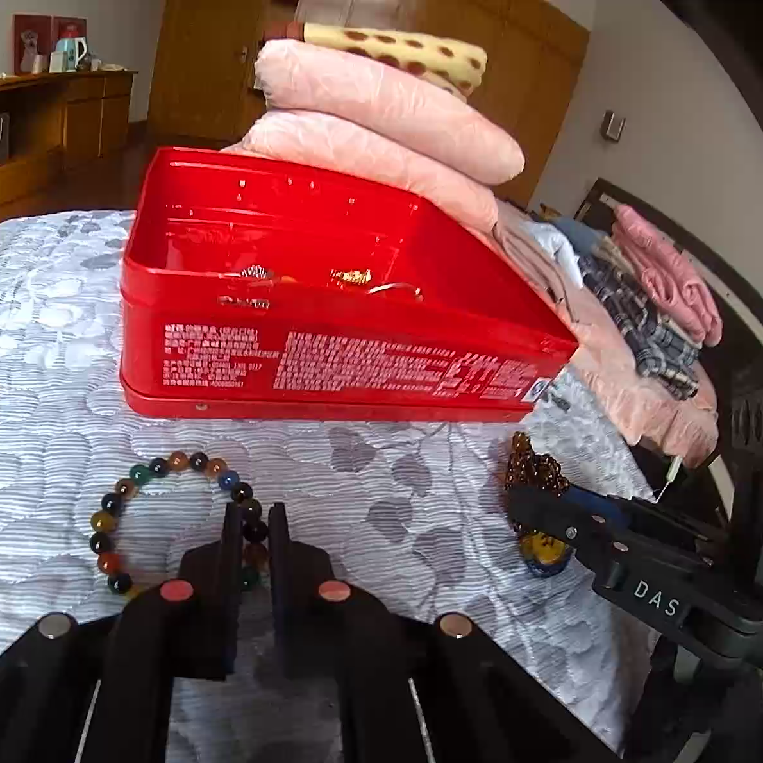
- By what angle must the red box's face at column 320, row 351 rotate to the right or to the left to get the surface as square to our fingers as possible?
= Turn it 10° left.
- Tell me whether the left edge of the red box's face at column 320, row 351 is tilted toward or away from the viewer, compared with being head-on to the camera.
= Toward.
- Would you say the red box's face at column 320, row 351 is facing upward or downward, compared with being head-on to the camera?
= Down.
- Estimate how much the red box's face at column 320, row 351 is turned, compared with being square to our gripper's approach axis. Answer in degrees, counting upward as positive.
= -35
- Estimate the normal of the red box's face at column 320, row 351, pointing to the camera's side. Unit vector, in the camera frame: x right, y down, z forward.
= (0.35, 0.70, -0.63)
